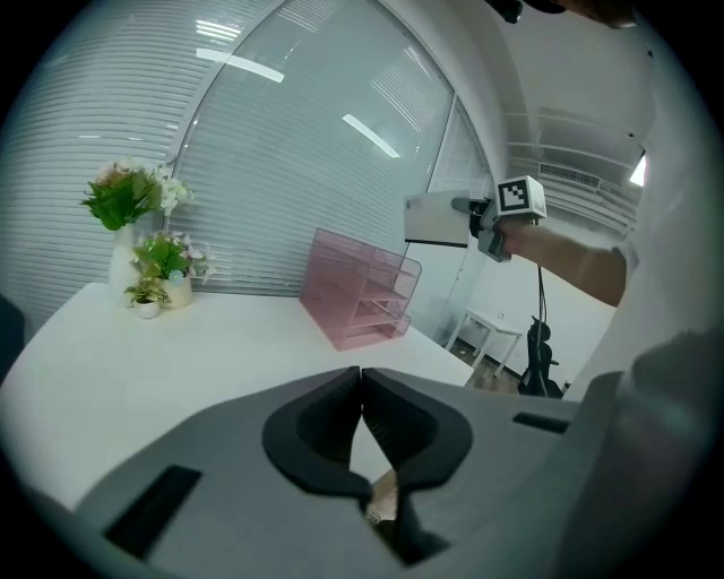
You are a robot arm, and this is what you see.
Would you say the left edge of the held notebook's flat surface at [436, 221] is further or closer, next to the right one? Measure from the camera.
further
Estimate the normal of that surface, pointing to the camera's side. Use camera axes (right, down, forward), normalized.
[-0.79, 0.17, -0.58]
